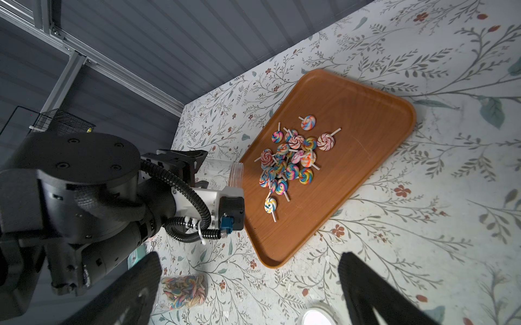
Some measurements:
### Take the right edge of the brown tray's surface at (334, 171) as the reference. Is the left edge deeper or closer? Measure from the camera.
Deeper.

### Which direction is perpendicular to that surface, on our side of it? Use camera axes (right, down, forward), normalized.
x=-0.64, y=-0.32, z=-0.70

